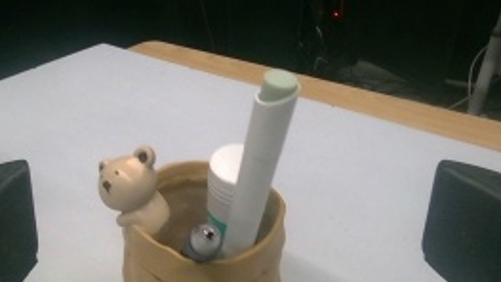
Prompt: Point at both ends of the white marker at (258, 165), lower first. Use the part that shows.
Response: (234, 259) and (282, 71)

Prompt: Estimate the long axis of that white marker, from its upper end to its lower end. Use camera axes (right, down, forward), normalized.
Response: x=-0.17, y=0.76, z=0.63

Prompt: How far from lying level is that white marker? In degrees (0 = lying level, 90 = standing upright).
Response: 78 degrees.

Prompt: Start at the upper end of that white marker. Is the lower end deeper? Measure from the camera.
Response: Yes.

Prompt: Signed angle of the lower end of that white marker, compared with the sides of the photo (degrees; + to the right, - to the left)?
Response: -14

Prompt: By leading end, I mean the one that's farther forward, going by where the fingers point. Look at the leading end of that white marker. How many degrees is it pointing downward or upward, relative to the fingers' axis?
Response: Down by 65 degrees.

